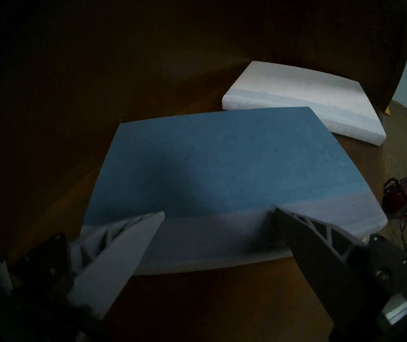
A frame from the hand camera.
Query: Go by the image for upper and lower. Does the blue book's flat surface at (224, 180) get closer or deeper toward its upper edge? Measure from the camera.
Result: Deeper
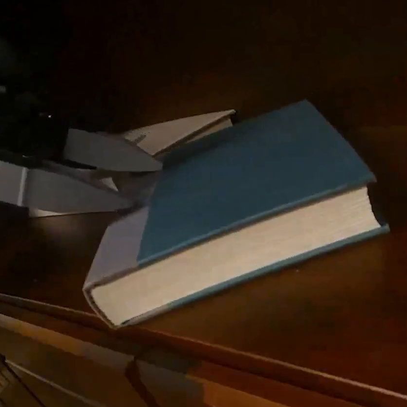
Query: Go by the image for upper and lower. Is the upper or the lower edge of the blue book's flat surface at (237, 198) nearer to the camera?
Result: Lower
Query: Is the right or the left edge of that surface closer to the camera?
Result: Right
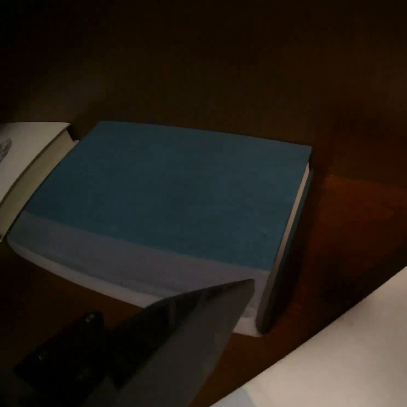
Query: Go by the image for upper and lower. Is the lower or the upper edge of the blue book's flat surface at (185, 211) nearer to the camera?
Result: Lower
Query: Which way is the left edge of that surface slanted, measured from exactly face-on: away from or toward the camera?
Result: Away
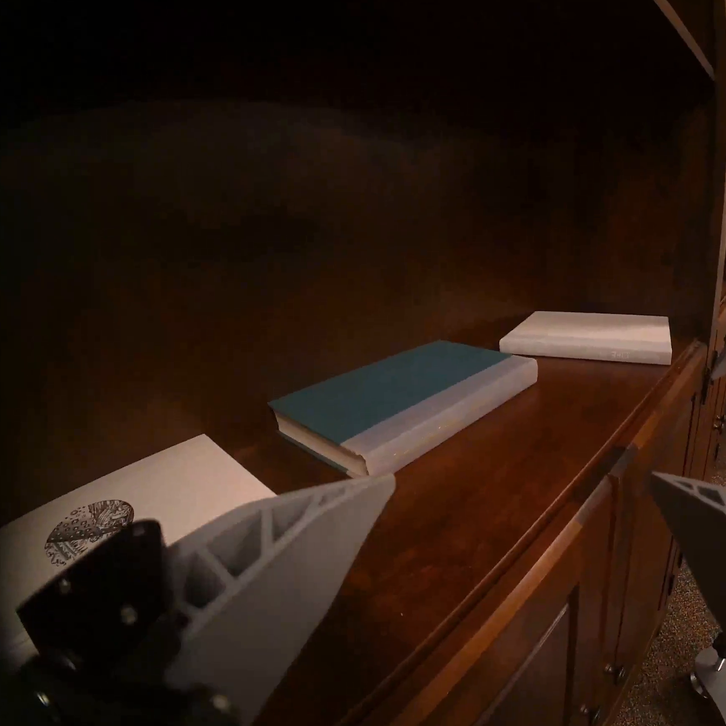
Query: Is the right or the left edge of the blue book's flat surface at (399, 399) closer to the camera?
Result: Right
